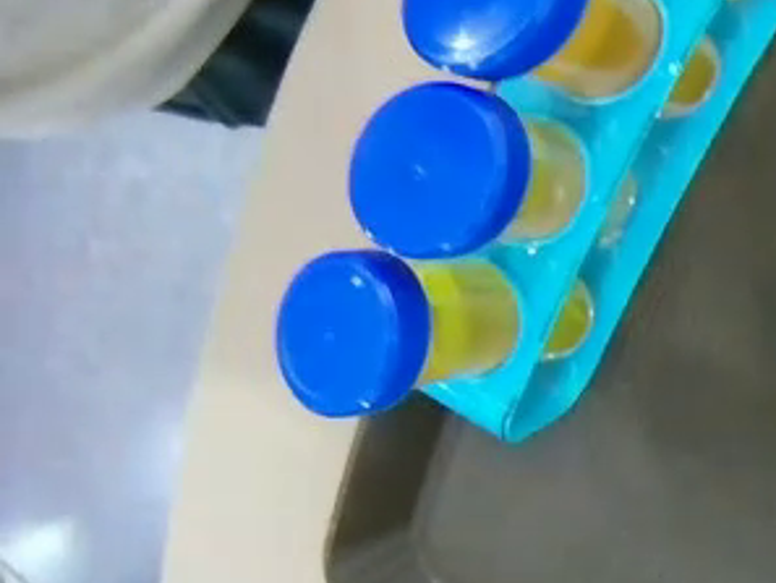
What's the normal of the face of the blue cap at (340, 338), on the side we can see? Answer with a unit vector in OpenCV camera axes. x=-0.53, y=0.09, z=-0.84
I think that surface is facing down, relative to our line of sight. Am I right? yes
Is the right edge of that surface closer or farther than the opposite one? closer
